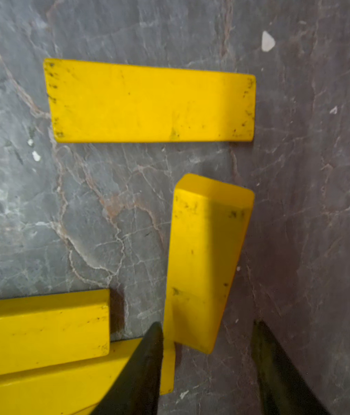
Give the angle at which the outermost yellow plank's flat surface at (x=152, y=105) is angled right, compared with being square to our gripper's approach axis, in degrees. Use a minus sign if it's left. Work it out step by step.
Normal (right, down, forward): [0.22, 0.25, -0.94]
Fingers: [0.12, -0.46, 0.88]
Result: 20
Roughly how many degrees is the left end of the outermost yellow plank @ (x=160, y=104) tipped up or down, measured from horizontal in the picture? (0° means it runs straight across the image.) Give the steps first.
Ends: left (x=48, y=100); right (x=256, y=108)
Result: Up by 2 degrees.
